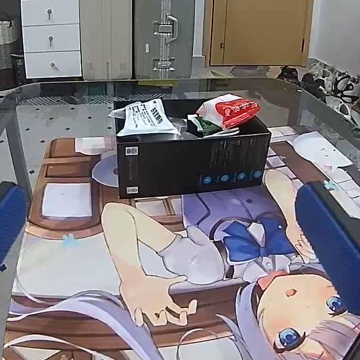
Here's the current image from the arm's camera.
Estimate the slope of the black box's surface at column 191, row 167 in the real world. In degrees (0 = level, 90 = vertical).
90 degrees.
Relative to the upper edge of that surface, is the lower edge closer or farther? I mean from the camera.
Farther.
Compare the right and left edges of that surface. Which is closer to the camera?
Left.
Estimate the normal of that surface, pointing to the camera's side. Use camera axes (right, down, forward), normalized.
(0.22, 0.58, -0.79)
